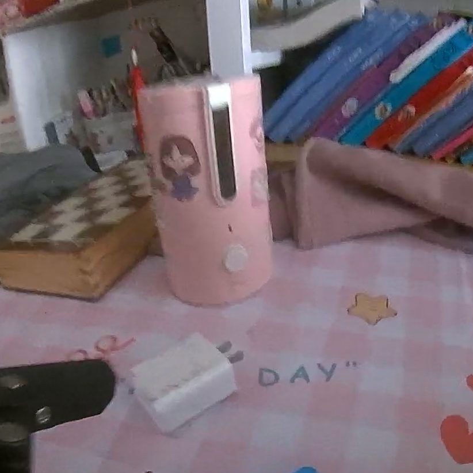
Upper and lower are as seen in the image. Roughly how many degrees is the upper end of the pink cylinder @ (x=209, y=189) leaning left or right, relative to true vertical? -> 0°
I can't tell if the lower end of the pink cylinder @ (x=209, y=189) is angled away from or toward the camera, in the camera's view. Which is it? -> Away
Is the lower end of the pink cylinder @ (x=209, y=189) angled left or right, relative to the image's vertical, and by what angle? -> 7° right
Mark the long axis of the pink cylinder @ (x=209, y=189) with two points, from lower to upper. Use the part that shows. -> (x=226, y=303) and (x=198, y=76)
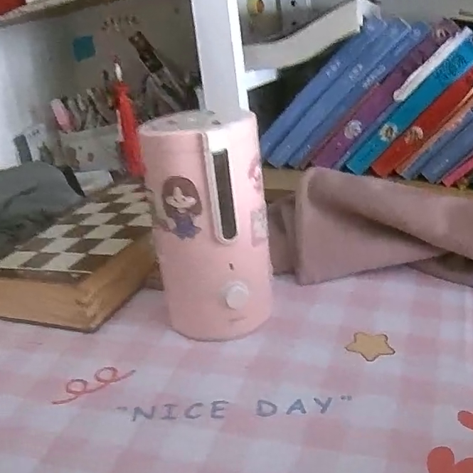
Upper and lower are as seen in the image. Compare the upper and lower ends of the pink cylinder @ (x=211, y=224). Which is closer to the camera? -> Upper
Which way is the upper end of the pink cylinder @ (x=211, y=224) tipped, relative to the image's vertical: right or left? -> Left
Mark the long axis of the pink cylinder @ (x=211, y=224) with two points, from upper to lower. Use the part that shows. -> (x=194, y=110) and (x=228, y=339)
